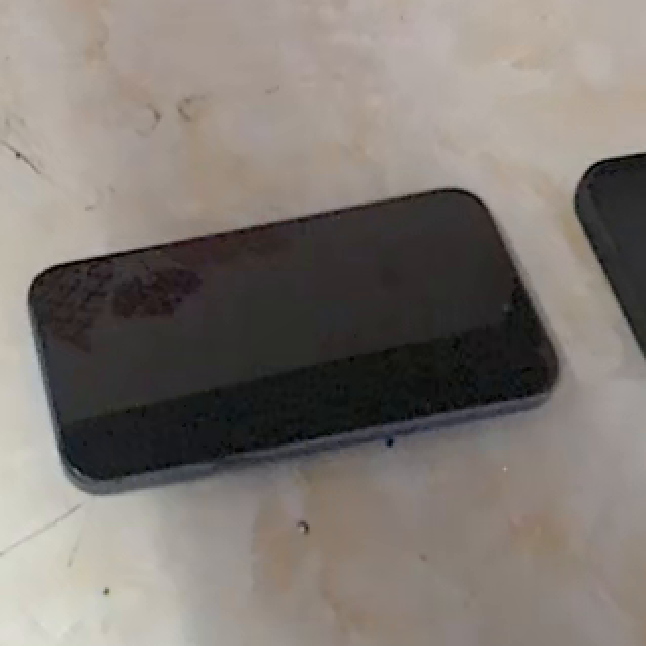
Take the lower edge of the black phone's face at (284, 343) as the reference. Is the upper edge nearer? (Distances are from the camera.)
no
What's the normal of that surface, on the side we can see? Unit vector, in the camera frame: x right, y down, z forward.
[0.13, -0.52, -0.85]
